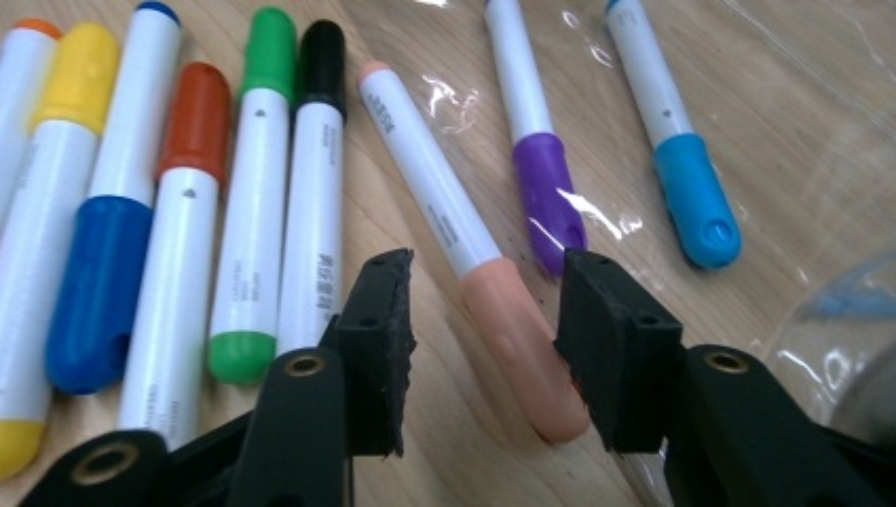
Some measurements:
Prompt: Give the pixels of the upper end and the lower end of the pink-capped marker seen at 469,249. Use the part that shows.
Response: 367,64 and 574,438

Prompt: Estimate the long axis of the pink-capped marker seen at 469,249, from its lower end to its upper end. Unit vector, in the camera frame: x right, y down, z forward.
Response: x=-0.43, y=-0.82, z=0.37

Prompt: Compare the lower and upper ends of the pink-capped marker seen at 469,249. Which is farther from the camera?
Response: upper

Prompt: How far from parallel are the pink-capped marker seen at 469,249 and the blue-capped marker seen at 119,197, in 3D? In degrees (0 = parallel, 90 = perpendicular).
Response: 17°

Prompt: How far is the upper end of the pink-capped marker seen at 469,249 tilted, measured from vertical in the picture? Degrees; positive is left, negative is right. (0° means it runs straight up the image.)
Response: 29

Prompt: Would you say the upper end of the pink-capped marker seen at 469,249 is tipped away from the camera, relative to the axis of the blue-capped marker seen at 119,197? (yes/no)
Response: no

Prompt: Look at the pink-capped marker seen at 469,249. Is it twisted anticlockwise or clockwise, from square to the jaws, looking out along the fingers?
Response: anticlockwise

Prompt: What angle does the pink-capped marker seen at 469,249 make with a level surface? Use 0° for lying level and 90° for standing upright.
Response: 2°

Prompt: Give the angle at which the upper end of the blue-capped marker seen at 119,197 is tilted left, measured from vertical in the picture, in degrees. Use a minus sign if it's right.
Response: -13

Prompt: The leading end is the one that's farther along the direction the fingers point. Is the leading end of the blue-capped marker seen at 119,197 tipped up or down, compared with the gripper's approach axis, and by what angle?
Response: up by 42°

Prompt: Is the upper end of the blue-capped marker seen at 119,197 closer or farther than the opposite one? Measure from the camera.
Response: farther

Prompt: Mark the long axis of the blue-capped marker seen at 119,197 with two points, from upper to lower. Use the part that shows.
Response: 165,5 and 73,394

